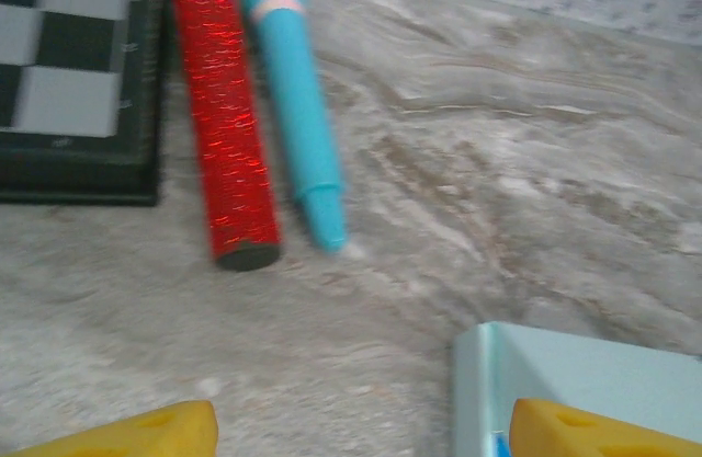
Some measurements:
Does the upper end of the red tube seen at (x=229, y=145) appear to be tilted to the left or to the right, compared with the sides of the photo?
left

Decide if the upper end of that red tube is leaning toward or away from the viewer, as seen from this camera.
away

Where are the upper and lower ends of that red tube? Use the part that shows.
(x=204, y=0) and (x=250, y=269)

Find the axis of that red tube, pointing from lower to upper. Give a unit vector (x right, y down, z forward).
x=-0.22, y=-0.91, z=0.34

